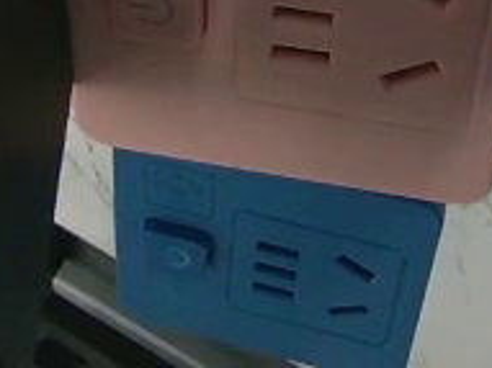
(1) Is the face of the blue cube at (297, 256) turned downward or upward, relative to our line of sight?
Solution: downward
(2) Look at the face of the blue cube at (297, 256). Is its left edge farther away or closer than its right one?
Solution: farther away
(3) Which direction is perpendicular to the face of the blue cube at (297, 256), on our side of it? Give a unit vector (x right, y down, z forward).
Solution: [-0.22, 0.70, -0.68]
